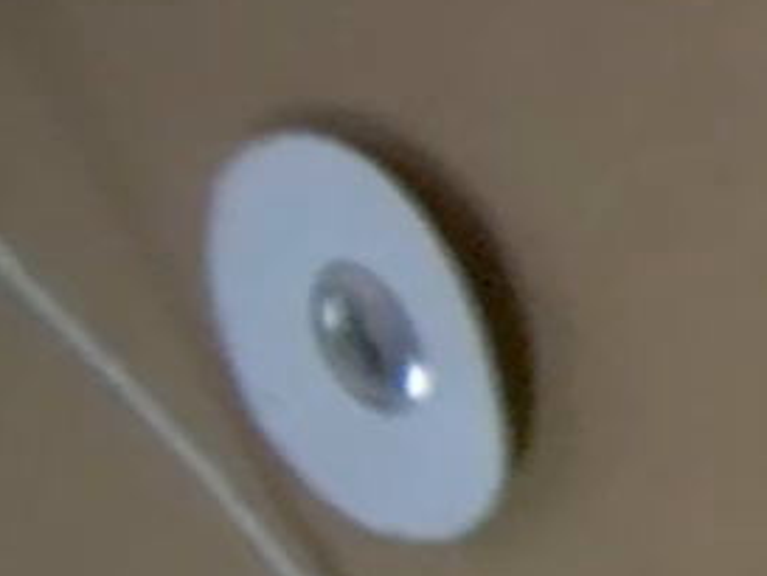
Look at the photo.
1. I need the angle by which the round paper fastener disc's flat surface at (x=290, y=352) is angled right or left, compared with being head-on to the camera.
62 deg left
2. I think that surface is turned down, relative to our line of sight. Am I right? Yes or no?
yes
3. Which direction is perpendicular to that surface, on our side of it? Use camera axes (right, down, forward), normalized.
(-0.86, 0.17, -0.49)
